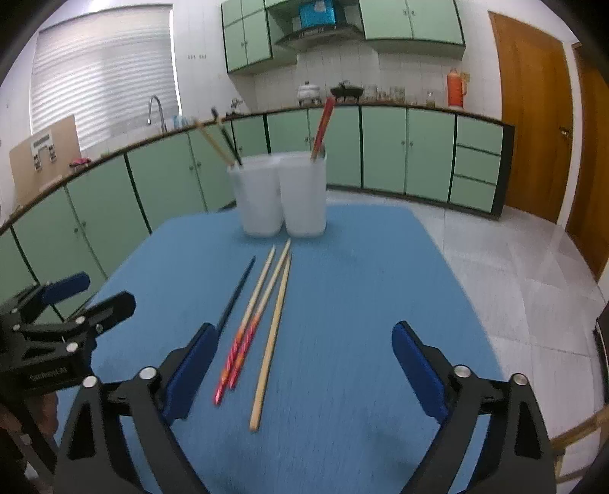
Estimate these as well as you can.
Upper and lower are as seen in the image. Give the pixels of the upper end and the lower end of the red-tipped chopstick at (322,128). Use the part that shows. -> (332,96) and (312,160)
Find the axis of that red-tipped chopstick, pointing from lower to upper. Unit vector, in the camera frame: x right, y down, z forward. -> (0.21, -0.52, -0.83)
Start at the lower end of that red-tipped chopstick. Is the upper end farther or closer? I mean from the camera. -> Closer.
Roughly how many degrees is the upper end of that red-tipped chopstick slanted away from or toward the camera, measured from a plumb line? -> Toward the camera by 25 degrees.
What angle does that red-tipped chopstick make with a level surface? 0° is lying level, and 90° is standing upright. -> 59 degrees.
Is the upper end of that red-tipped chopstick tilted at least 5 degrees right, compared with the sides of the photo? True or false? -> True.
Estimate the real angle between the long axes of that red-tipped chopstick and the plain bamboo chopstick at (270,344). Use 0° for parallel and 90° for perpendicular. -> 66 degrees.
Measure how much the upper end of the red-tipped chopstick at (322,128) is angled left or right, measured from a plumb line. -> Right by 20 degrees.
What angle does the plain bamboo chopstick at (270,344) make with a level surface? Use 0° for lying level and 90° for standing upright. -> 1 degree.
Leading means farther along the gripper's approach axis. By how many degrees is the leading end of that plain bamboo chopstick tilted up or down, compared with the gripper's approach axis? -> Up by 20 degrees.
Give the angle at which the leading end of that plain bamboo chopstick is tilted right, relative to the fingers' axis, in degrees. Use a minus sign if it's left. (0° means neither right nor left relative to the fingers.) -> 5
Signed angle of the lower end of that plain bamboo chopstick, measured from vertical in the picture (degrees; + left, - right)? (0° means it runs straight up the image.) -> 12
